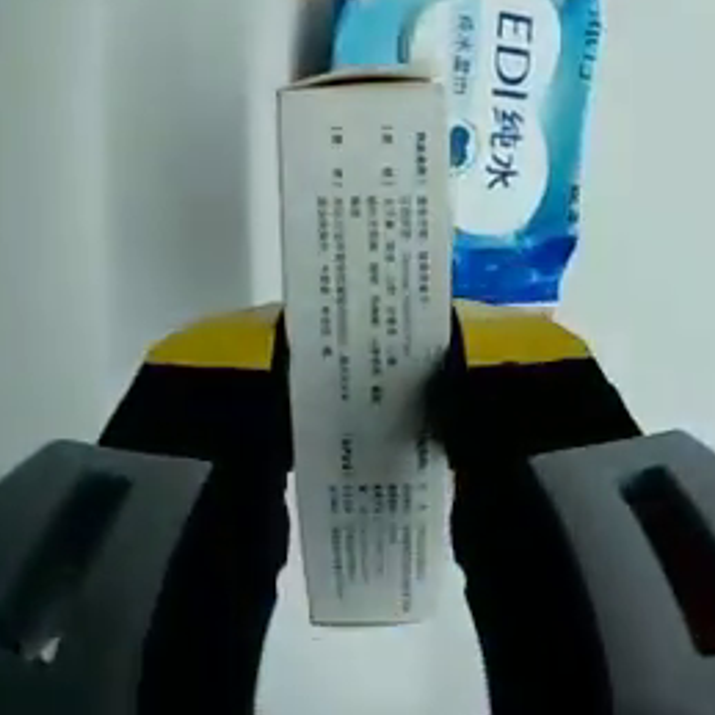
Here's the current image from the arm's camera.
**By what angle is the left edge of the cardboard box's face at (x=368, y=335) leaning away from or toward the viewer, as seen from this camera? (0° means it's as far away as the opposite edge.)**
toward by 5°

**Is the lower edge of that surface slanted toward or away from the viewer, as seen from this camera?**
away

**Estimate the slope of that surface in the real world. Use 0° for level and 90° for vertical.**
12°

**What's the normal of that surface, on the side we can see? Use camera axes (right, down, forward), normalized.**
x=0.07, y=0.25, z=-0.97

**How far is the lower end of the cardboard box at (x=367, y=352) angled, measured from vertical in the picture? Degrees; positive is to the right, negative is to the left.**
4

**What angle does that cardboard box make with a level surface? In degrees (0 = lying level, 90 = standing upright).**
7°

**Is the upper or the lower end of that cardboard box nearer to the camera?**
upper

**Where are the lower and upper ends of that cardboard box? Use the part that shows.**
(x=386, y=623) and (x=351, y=73)

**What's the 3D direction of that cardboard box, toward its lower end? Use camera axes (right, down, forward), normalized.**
x=0.06, y=0.96, z=0.28

